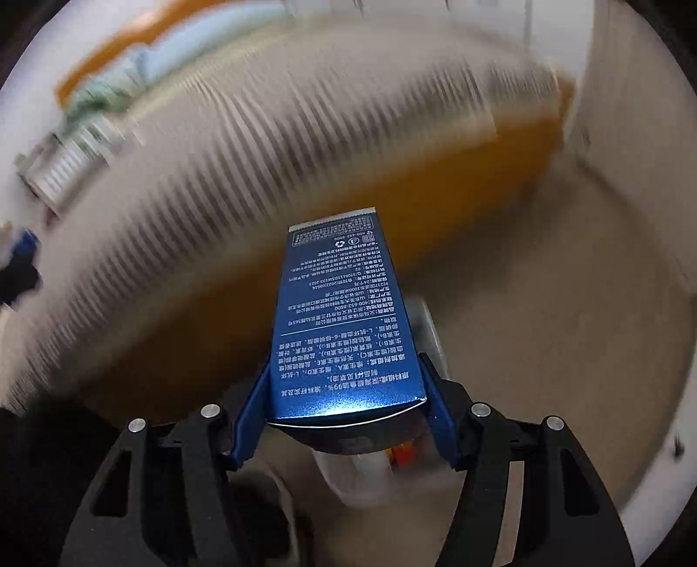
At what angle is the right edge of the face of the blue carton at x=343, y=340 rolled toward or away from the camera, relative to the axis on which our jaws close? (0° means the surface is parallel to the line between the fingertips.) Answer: toward the camera by 11 degrees
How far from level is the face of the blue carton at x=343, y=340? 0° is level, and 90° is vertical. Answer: 16 degrees
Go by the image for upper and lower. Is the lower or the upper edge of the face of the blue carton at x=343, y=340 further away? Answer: the upper edge
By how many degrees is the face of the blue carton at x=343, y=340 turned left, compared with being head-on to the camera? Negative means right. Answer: 13
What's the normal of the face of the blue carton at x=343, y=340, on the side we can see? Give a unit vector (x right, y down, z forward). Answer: (-0.18, -0.69, -0.70)
